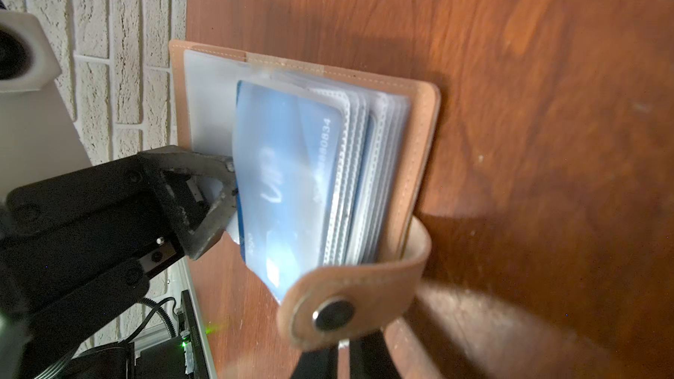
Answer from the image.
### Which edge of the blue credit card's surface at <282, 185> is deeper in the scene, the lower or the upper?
the lower edge

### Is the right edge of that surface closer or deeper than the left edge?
closer

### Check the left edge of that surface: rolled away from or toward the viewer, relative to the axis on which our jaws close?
away from the viewer

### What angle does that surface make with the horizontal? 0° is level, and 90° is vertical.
7 degrees

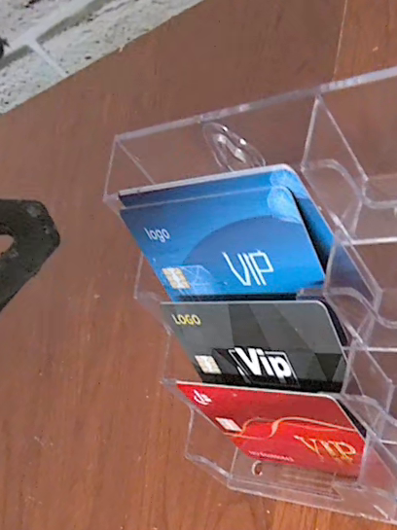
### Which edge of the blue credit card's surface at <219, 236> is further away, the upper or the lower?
the lower edge

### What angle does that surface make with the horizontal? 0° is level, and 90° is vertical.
55 degrees

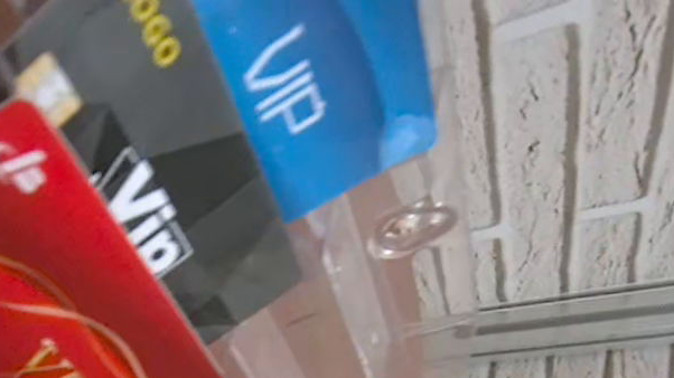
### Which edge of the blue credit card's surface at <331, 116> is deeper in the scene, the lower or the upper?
the lower edge

